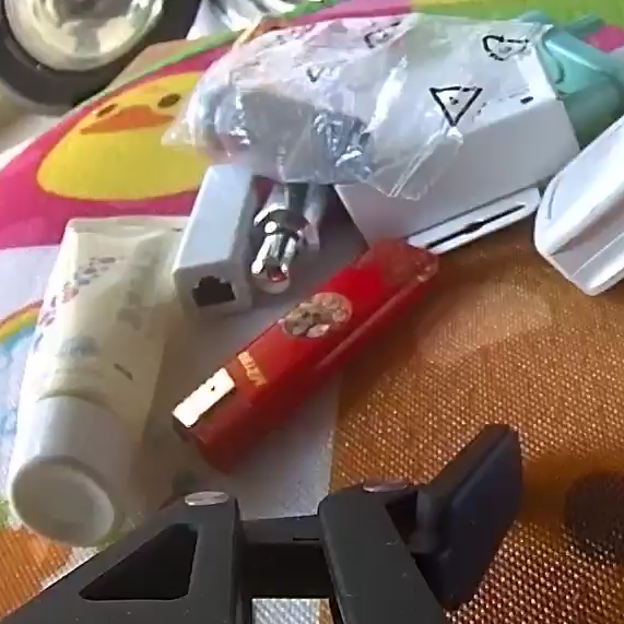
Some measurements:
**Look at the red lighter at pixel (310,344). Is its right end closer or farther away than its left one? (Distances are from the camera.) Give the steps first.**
Ends: right (428,244); left (196,446)
Axis, left to right (right, down, forward): [0.71, -0.57, 0.40]
Result: Farther away.

